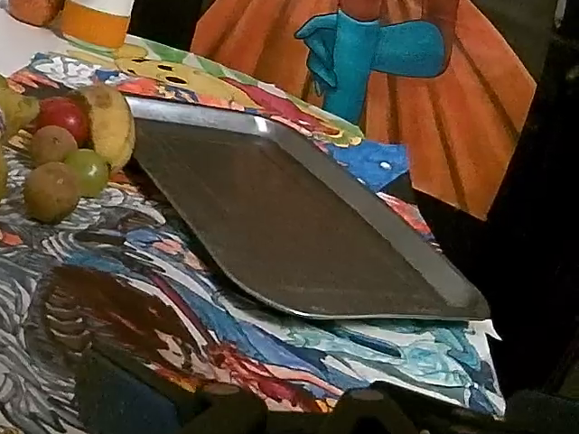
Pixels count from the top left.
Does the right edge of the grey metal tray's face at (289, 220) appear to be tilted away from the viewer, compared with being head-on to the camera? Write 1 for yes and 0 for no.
1

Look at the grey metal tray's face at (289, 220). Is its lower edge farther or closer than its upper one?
closer

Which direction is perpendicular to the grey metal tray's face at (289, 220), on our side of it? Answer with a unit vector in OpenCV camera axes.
[0.36, -0.87, -0.33]

